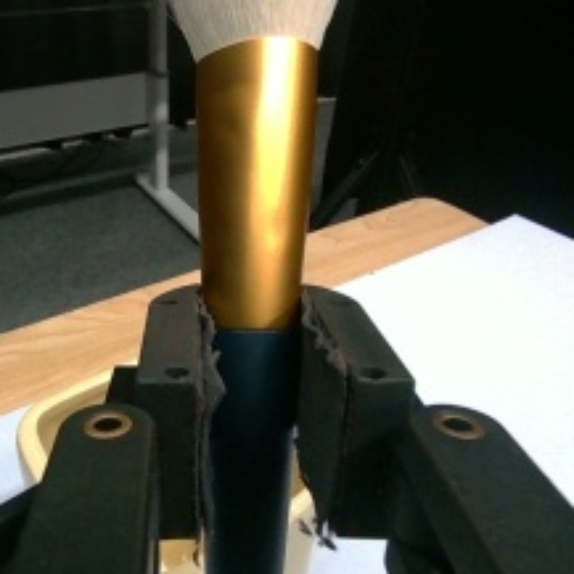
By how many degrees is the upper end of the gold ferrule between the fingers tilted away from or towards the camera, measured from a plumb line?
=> Away by 23°
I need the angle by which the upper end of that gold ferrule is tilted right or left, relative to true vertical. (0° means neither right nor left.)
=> Left by 5°
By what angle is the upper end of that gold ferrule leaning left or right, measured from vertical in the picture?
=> Right by 1°
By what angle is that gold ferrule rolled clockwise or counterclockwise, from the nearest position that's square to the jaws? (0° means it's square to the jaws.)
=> 0°
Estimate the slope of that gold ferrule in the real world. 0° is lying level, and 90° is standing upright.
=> 67°
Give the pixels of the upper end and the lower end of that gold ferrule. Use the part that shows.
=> 257,38 and 252,328
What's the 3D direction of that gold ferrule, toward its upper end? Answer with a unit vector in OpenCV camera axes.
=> [0.03, -0.98, -0.21]
